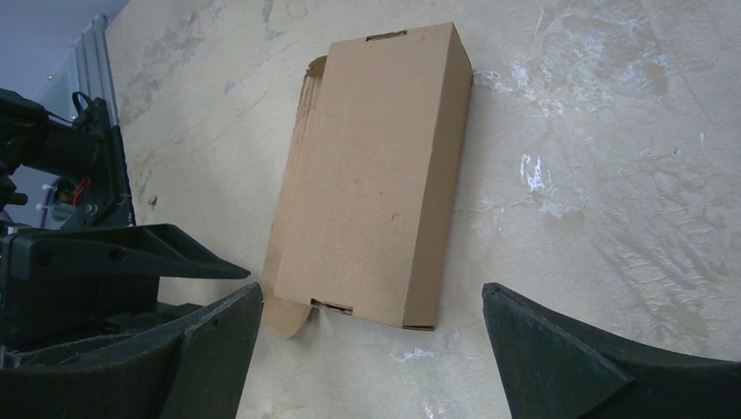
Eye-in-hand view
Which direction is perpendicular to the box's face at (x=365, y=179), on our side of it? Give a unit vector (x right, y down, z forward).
(-0.48, -0.25, -0.84)
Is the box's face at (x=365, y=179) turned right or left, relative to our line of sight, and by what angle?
31° left
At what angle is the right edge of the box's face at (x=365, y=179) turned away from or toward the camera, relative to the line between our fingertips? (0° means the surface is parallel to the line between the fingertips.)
28° toward
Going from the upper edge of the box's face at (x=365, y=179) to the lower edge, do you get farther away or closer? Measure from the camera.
closer
